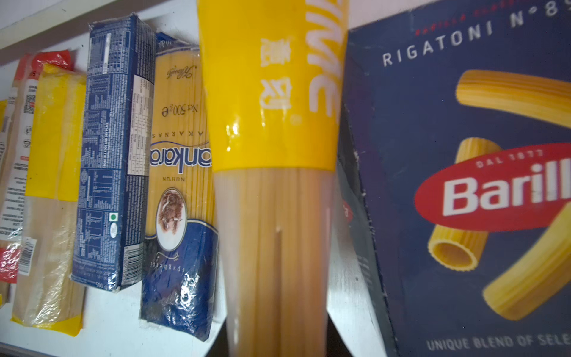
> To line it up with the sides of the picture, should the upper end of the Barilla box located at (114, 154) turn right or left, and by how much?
Turn it left by 4°
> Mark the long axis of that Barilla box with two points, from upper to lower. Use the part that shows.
(123, 9) and (105, 293)
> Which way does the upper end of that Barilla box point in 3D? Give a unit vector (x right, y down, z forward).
(0.04, -1.00, 0.03)
